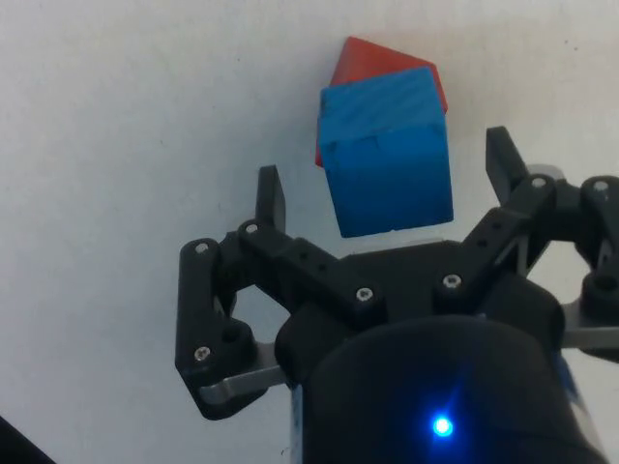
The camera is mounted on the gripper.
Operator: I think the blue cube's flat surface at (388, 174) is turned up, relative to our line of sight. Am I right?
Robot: No
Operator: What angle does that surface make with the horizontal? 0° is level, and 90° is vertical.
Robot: 3 deg
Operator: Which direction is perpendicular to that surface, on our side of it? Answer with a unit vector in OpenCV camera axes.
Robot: [-0.08, 0.61, -0.79]
